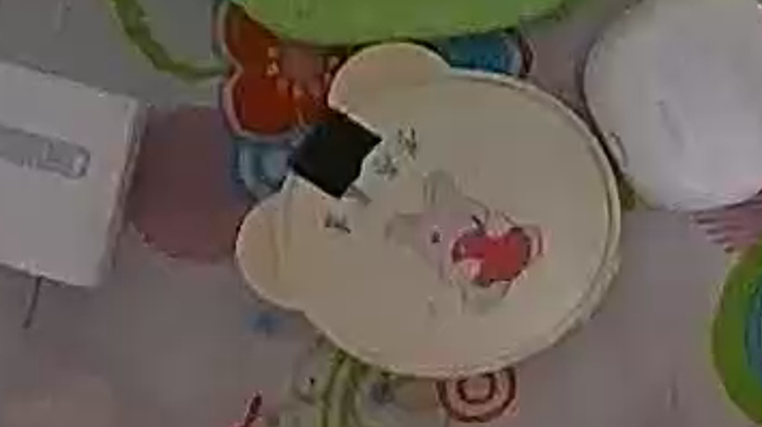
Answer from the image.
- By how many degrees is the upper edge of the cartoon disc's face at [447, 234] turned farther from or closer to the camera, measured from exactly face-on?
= Closer by 7 degrees
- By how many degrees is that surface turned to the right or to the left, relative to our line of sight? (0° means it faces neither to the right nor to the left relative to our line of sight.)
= Right by 6 degrees
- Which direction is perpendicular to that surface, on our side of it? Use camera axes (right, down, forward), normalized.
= (0.05, 0.10, -0.99)
